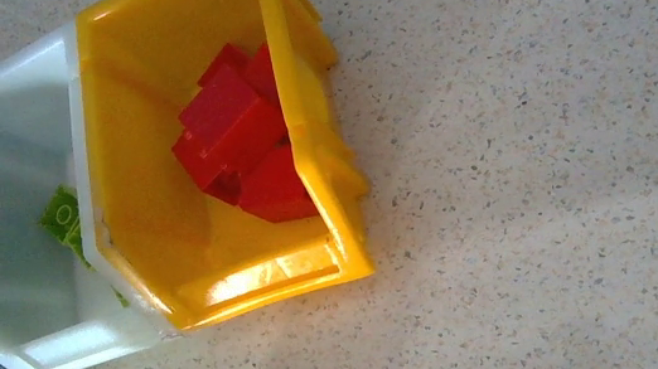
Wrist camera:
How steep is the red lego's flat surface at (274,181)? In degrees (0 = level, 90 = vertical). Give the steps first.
Normal (right, down, forward): [-0.39, -0.22, -0.90]
Up: [-0.45, -0.31, -0.84]
Result: 7 deg
